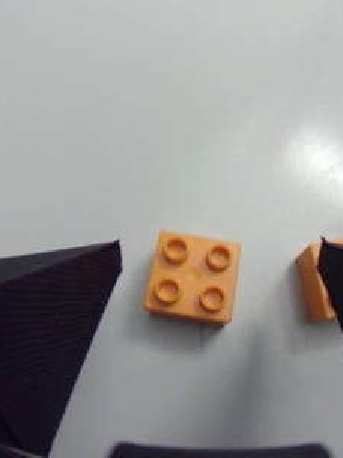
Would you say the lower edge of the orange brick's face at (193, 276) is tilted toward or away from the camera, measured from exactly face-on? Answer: toward
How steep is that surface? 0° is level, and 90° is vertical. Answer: 2°
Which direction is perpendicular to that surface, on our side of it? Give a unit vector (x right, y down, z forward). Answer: x=-0.01, y=-0.34, z=-0.94
